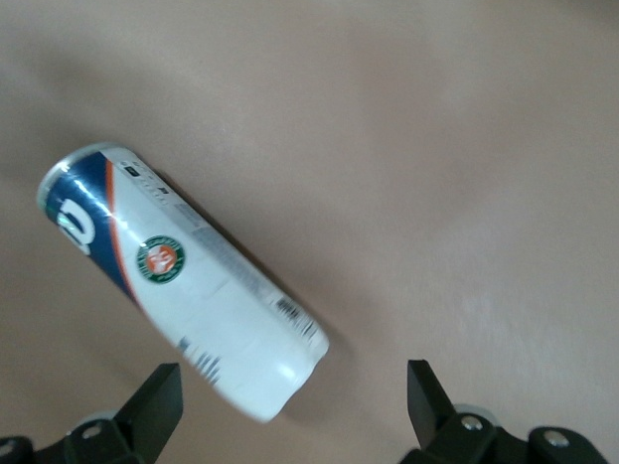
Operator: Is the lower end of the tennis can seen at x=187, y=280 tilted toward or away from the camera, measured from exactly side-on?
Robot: Toward the camera.
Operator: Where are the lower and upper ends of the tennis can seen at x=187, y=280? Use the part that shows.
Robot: x=297, y=390 and x=65, y=157
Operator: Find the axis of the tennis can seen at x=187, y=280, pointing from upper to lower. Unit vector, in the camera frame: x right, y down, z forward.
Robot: (0.73, 0.67, -0.15)
